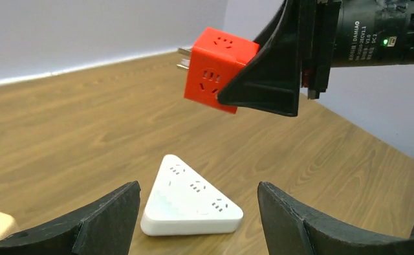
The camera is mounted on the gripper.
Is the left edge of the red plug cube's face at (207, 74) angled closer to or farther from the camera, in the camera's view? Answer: Farther.
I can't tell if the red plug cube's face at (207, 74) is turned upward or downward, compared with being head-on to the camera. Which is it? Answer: Down.
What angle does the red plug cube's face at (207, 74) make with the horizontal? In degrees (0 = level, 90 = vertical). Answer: 89 deg.
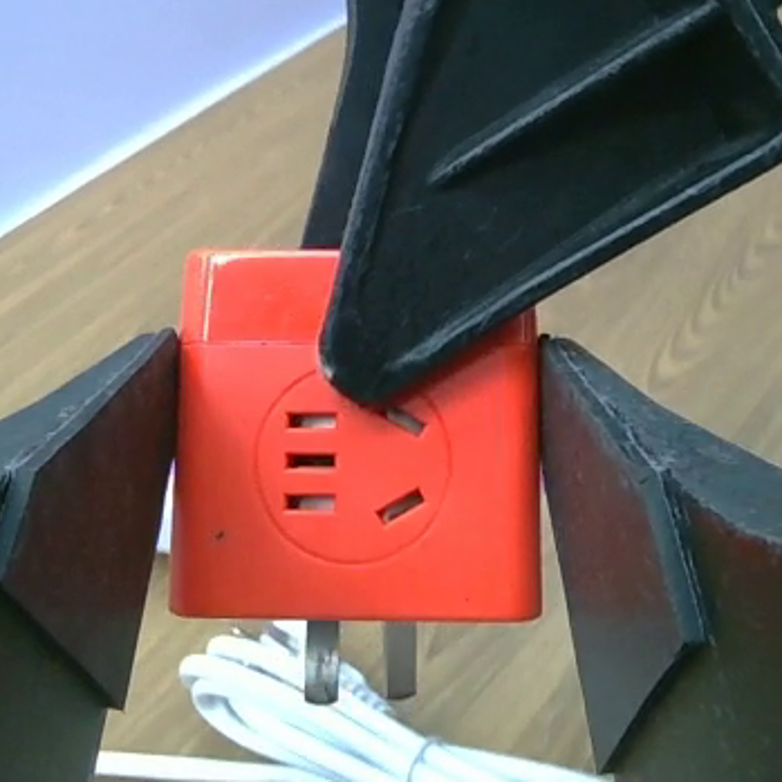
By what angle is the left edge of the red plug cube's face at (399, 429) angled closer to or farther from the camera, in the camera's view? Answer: 1 deg farther.
